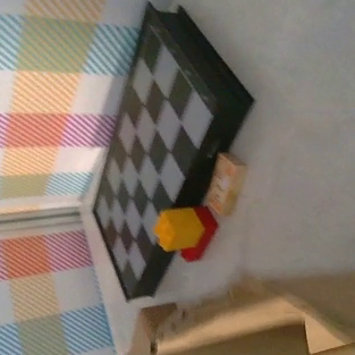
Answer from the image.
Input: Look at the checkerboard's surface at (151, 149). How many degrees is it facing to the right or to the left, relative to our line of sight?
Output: 63° left
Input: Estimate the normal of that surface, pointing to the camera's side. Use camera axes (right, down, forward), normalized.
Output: [-0.87, 0.07, -0.49]
